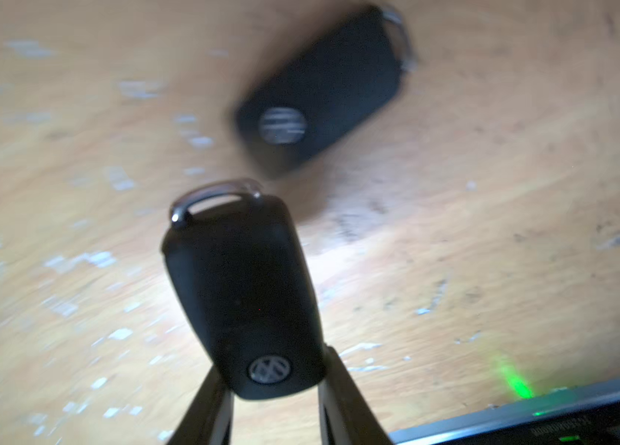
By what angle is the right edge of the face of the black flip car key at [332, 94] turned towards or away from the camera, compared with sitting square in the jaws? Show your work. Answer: Normal (right, down, forward): (0.10, 0.38, -0.92)
Line between the fingertips: (0.99, 0.01, 0.16)
Result: towards the camera by 2°
